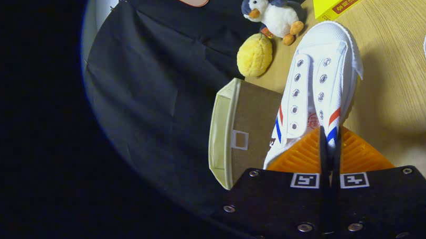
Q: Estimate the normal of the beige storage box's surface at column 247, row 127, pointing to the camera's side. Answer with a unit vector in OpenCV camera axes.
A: (0.13, -0.06, -0.99)
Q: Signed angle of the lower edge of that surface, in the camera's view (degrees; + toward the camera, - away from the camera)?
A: 2
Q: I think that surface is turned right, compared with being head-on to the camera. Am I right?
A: Yes
